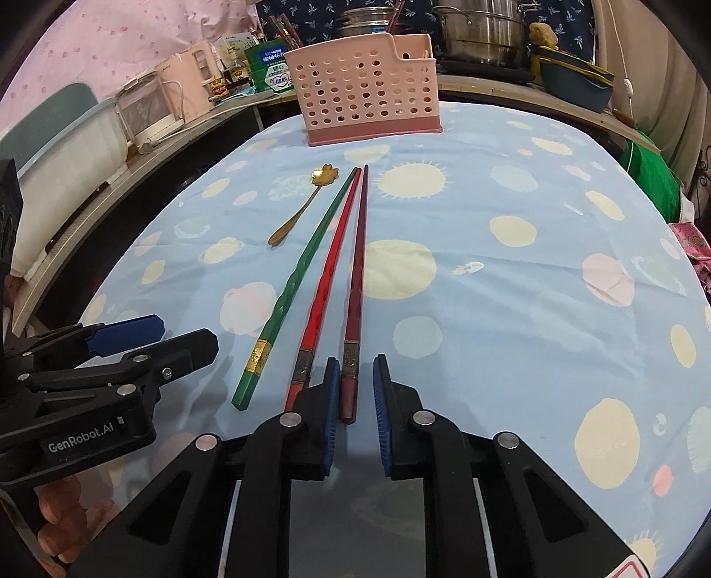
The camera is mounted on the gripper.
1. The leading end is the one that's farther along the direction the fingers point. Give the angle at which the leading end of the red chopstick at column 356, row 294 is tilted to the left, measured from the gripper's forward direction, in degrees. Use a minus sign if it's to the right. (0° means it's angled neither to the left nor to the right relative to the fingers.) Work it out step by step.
Ends: upper column 366, row 164; lower column 346, row 424
Axis, lower to upper (right, down, forward): [0.06, -0.76, 0.65]
Fingers: [0.00, -0.22, 0.98]
Result: -4
